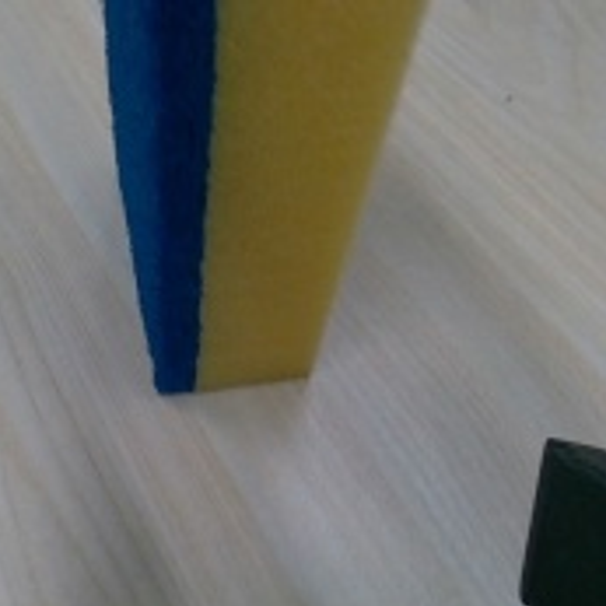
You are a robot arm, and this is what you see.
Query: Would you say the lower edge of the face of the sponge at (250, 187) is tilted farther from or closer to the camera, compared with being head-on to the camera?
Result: Farther
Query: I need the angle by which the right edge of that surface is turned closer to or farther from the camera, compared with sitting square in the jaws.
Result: 8 degrees farther
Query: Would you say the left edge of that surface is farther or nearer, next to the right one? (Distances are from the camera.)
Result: Nearer
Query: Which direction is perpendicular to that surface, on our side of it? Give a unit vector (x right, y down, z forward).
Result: [0.23, 0.81, -0.54]
